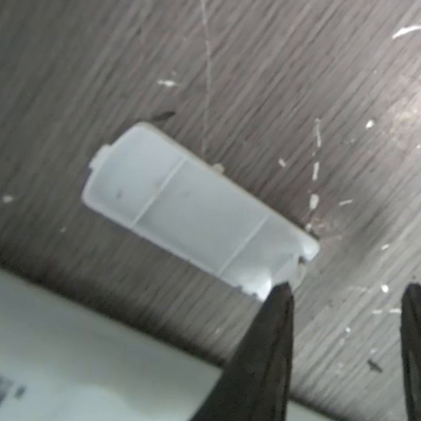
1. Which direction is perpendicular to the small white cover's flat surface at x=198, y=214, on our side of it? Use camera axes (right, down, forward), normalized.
[-0.19, 0.56, -0.81]
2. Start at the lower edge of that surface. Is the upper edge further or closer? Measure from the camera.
closer
